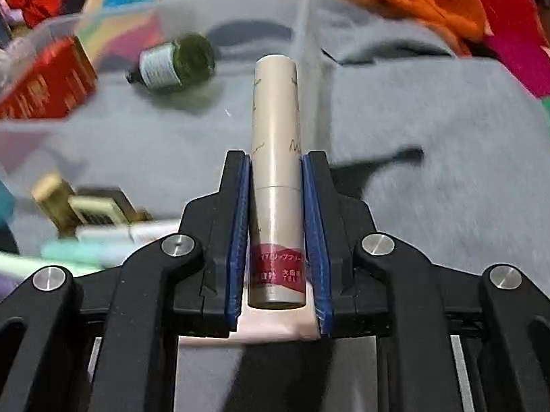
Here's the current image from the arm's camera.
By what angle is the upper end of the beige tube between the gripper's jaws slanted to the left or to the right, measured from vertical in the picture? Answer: 0°.
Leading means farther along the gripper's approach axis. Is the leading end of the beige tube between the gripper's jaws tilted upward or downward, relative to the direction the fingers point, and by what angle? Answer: Upward by 29°.
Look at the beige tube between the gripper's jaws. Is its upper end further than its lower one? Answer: Yes.
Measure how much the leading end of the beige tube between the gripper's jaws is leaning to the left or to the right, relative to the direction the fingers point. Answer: 0°.
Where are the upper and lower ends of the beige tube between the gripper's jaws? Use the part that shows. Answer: (275, 55) and (277, 309)
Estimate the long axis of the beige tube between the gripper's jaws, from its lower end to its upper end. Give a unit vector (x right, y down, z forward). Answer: [0.00, -0.90, 0.44]
